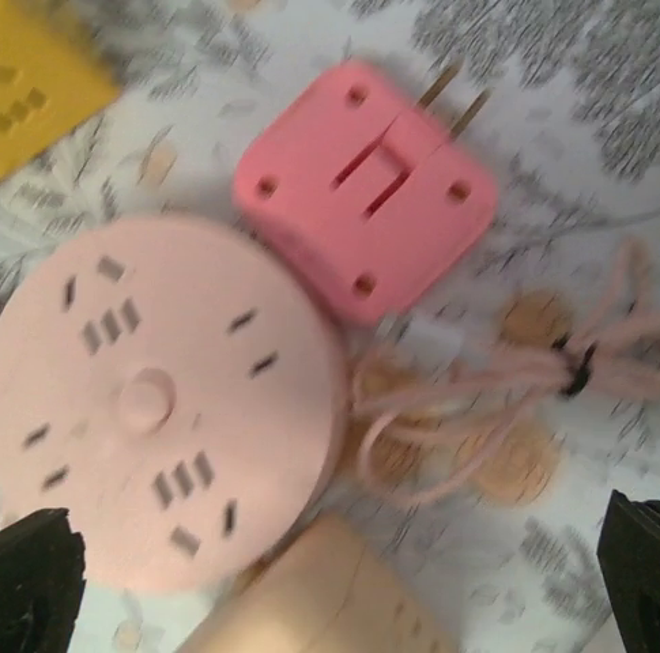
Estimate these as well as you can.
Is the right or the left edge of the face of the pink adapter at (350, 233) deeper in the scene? Left
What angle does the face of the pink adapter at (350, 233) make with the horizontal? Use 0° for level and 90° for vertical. 1°
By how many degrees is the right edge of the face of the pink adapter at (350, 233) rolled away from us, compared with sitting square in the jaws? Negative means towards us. -7
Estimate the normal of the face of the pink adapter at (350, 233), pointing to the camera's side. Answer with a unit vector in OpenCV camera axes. (-0.18, -0.05, -0.98)
